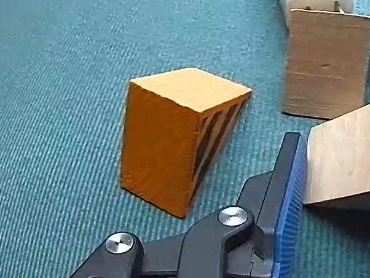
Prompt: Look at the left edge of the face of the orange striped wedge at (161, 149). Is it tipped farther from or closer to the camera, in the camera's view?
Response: farther

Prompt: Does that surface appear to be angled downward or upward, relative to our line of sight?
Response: down

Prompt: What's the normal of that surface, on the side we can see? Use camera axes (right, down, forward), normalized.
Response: [-0.53, 0.29, -0.80]

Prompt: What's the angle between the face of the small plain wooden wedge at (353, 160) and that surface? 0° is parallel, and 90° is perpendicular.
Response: 49°

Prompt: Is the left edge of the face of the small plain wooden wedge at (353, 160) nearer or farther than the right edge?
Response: farther

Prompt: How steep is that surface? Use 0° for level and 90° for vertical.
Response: 44°

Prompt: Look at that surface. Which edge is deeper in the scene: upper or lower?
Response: upper

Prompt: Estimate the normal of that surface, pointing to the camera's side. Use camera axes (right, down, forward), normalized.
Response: [-0.87, -0.34, -0.37]

